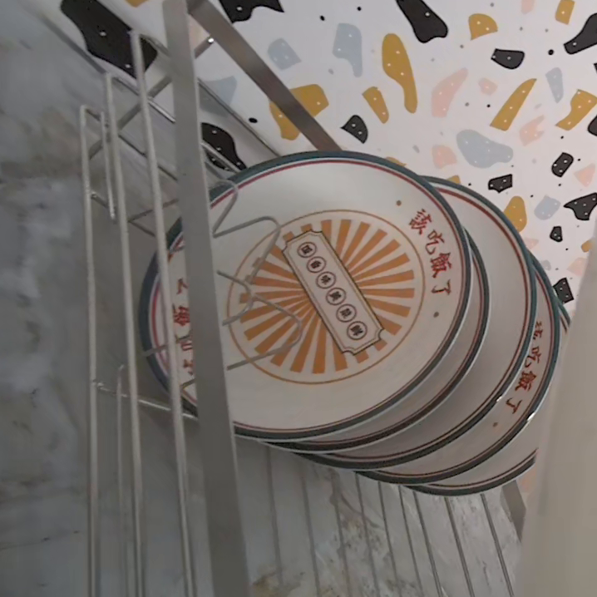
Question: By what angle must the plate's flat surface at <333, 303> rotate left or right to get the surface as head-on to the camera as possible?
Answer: Turn it 17° right.

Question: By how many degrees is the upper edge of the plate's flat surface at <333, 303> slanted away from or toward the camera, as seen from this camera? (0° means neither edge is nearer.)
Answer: 33° away from the camera.

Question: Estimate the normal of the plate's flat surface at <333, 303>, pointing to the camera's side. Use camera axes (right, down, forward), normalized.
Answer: (-0.29, -0.53, -0.80)

